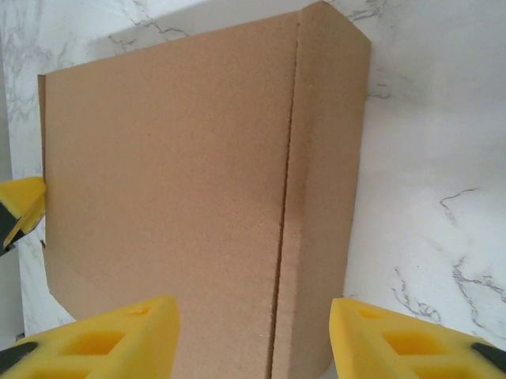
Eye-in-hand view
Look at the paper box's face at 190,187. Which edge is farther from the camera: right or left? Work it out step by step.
Normal (right, down, forward): (-0.64, 0.08, -0.76)
Result: left

